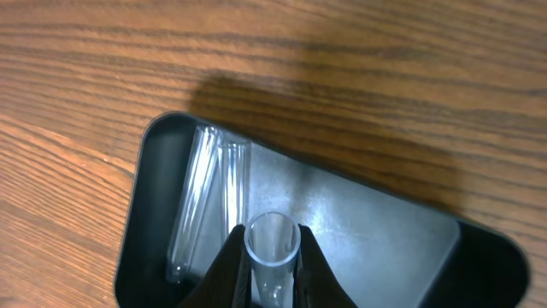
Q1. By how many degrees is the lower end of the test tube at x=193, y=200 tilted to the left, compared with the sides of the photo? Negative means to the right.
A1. 14

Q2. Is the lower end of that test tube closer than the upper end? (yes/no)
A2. no

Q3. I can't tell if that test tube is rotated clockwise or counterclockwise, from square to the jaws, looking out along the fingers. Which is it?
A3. clockwise

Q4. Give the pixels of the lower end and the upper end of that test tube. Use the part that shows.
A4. x=174, y=282 and x=211, y=126

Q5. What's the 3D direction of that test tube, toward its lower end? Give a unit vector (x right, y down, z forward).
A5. x=-0.29, y=0.93, z=0.25

